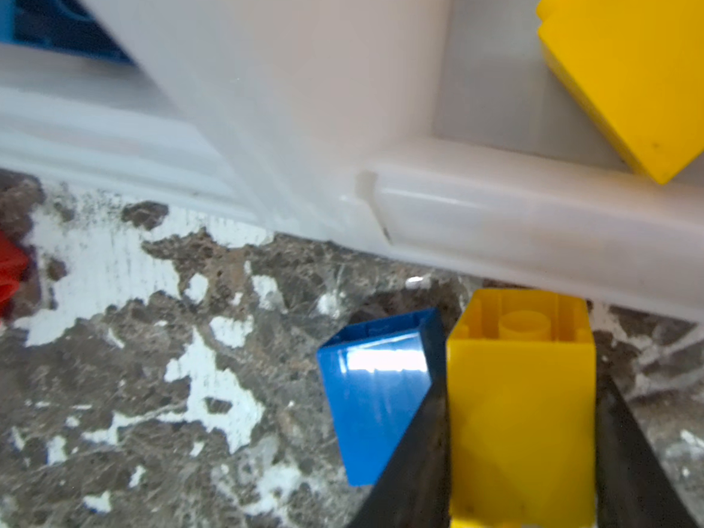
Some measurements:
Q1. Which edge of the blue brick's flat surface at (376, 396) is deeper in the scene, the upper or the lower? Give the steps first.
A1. Normal (right, down, forward): [-0.48, 0.26, -0.84]
Result: The lower edge.

